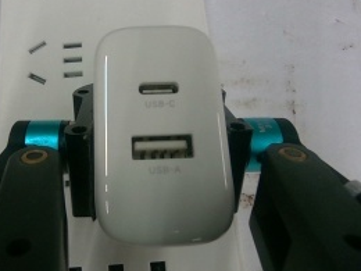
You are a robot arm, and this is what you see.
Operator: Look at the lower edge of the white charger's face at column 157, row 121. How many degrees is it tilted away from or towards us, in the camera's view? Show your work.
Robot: Normal (right, down, forward): (0.19, -0.18, -0.97)
Result: towards us by 13 degrees
